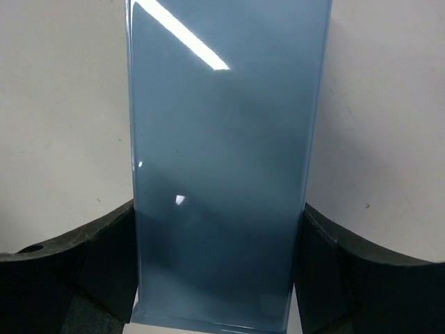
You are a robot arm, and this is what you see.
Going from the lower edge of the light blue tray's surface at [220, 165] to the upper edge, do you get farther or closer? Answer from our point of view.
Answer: Closer
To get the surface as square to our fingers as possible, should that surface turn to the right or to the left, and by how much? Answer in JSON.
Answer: {"turn": "right", "degrees": 5}
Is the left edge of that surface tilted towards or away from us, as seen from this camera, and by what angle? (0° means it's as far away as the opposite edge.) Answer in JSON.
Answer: {"direction": "away", "degrees": 6}
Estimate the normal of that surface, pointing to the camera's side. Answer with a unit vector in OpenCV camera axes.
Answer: (-0.10, 0.25, -0.96)
